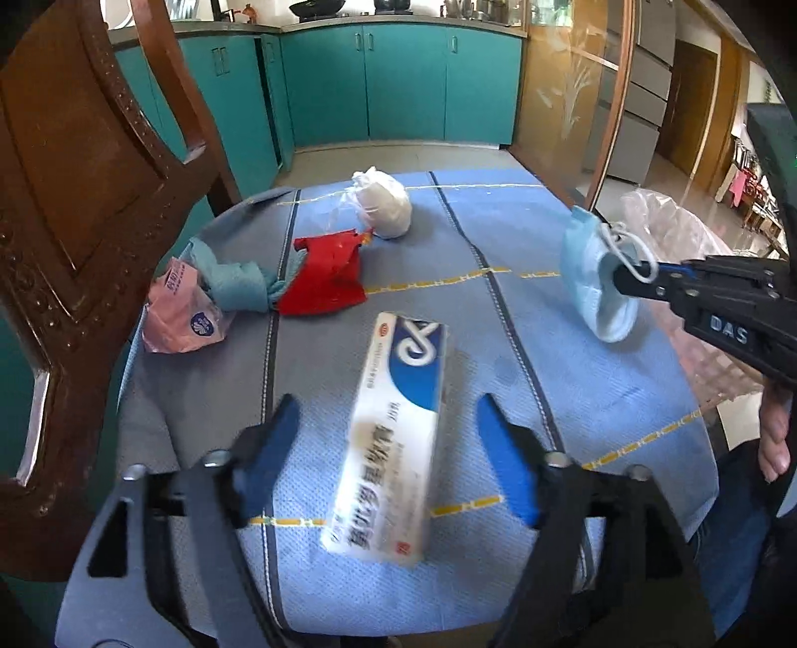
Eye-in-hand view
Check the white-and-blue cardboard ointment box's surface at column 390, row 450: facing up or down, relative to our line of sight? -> Up.
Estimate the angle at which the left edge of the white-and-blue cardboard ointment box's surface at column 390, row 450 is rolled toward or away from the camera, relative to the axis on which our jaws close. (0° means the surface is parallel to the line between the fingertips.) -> 1 degree away from the camera.
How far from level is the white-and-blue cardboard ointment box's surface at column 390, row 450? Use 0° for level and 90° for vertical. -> 3 degrees.
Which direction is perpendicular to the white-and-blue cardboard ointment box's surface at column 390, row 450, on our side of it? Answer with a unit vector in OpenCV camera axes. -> (0.03, -0.60, -0.80)
